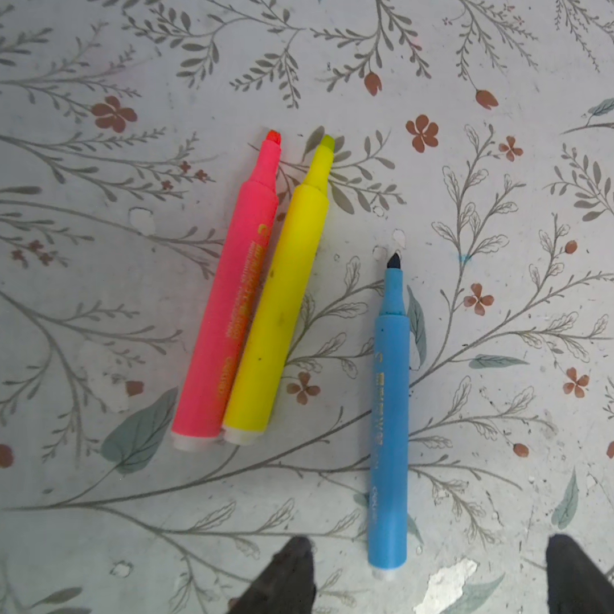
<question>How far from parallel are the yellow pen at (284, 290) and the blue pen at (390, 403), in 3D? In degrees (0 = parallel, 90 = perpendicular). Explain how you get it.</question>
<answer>Ends: upper (329, 136); lower (239, 444)
Axis, lower to upper (right, down, forward): [0.28, -0.95, 0.16]
Other ends: upper (394, 253); lower (385, 572)
Other axis, lower to upper: [0.07, -0.98, 0.19]
Result: 12 degrees.</answer>
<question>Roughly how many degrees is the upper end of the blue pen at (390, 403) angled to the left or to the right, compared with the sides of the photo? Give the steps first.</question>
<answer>Ends: upper (394, 253); lower (385, 572)
Result: To the right by 2 degrees.</answer>
